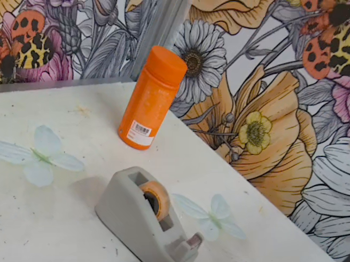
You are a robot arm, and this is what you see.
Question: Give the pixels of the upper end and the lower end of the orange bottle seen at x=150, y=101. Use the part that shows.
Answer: x=172, y=52 and x=130, y=146

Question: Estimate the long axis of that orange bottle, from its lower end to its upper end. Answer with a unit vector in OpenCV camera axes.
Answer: [0.48, -0.81, -0.34]

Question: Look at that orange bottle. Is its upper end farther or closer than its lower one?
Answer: closer

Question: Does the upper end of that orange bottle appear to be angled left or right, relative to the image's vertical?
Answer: right

